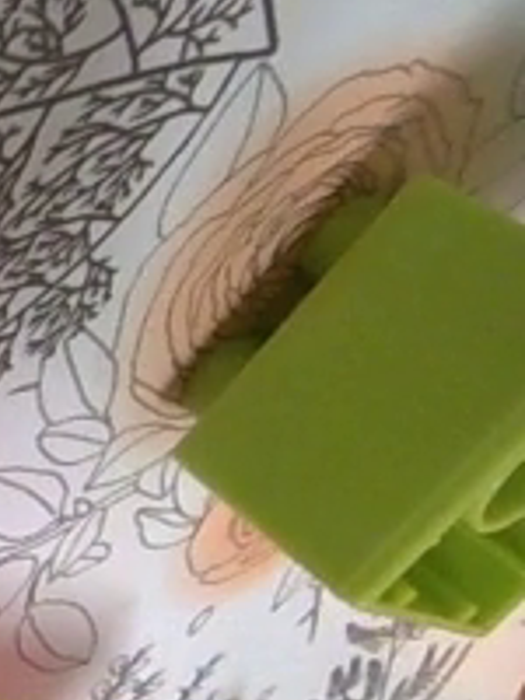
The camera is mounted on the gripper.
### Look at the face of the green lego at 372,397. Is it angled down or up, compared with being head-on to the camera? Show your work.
Normal (right, down, forward): [-0.36, -0.19, -0.91]
Result: Up

